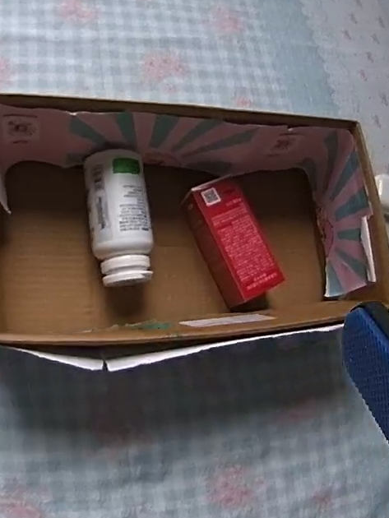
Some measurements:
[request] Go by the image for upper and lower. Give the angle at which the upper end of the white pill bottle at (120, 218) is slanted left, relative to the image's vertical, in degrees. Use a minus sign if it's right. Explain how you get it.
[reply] Ends: upper (112, 149); lower (128, 286)
Result: 7
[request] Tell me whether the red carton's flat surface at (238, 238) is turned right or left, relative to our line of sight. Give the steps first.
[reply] Normal (right, down, forward): (0.23, -0.24, -0.94)
Result: right
